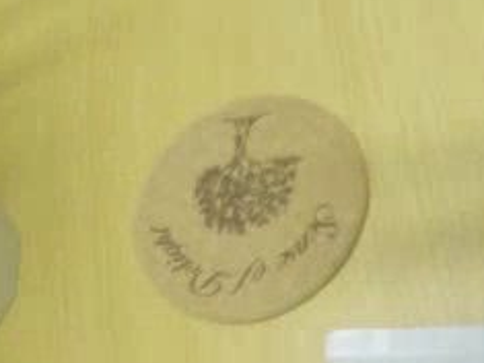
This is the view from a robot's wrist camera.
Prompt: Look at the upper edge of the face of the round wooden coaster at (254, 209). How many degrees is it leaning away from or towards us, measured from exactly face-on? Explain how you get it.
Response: Normal (right, down, forward): [-0.42, -0.43, -0.80]
Result: 25 degrees away

